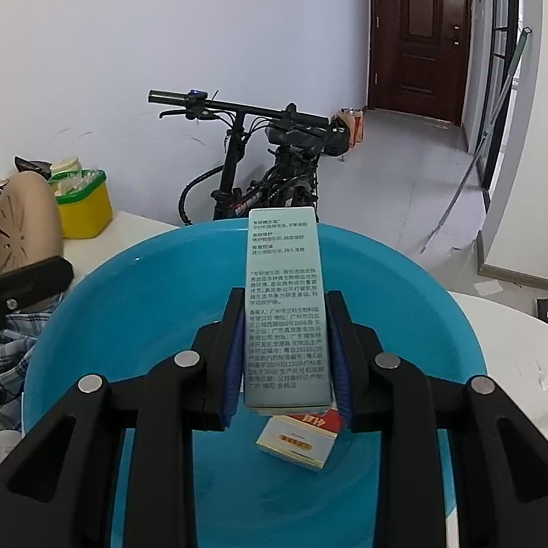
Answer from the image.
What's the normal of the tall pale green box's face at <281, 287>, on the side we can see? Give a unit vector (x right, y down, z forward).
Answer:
x=-0.08, y=-0.45, z=-0.89
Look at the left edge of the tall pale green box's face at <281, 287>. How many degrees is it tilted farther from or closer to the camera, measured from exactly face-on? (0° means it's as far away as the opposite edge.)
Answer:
Farther from the camera by 4°
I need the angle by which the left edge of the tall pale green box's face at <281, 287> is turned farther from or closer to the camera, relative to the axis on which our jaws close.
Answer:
Farther from the camera by 4°
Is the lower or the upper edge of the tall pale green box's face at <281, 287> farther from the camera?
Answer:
The upper edge
